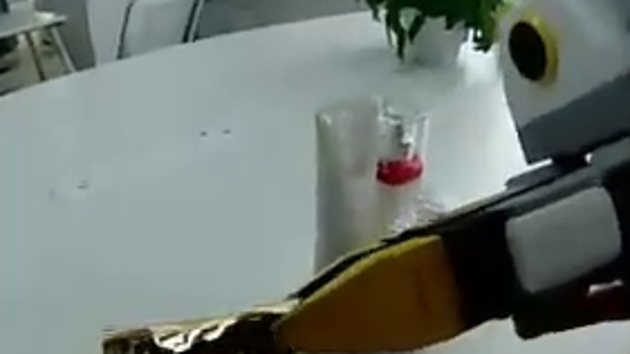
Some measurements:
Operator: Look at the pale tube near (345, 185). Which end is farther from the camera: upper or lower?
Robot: the lower end
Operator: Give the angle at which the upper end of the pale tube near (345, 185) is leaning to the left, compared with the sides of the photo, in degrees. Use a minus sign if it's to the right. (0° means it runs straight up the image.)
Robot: -5
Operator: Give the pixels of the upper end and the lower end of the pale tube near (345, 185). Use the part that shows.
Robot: (352, 95) and (335, 274)
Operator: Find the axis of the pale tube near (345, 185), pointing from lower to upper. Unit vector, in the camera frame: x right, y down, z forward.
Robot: (0.06, -0.92, -0.38)
